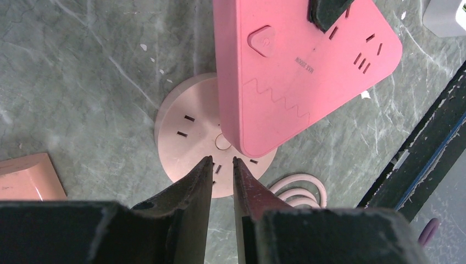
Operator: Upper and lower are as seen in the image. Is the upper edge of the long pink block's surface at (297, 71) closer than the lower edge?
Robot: Yes
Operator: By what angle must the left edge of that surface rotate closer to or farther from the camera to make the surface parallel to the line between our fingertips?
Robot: Turn it 25 degrees farther from the camera
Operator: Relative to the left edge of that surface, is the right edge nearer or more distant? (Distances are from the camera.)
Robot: More distant
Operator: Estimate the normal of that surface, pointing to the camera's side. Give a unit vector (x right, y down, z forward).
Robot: (0.42, 0.38, -0.82)
